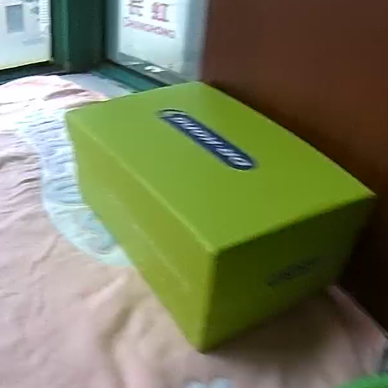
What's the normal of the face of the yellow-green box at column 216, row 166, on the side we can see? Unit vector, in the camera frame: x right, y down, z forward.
[0.05, -0.82, -0.57]
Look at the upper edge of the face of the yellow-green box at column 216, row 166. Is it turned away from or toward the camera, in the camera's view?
Away from the camera.
